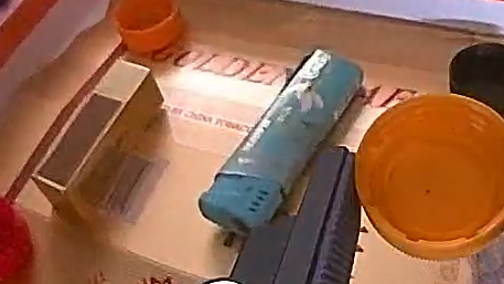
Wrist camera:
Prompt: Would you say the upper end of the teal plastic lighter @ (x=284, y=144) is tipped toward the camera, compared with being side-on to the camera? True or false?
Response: False.

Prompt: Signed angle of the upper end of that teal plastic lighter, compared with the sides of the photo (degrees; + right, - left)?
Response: 36

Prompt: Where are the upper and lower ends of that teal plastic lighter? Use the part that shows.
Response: (x=347, y=57) and (x=221, y=231)

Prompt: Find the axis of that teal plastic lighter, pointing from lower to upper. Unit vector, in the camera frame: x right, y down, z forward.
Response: [0.54, -0.69, 0.48]

